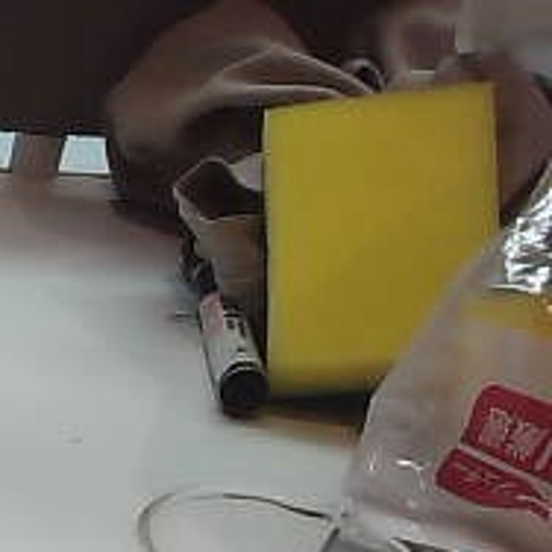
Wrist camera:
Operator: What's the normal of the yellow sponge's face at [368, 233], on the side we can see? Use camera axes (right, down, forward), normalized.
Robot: x=0.03, y=-0.41, z=-0.91
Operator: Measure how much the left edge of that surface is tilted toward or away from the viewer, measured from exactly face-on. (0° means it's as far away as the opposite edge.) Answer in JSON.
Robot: {"direction": "toward", "degrees": 5}
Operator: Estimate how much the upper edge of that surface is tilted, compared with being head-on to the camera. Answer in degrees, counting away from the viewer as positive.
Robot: 25
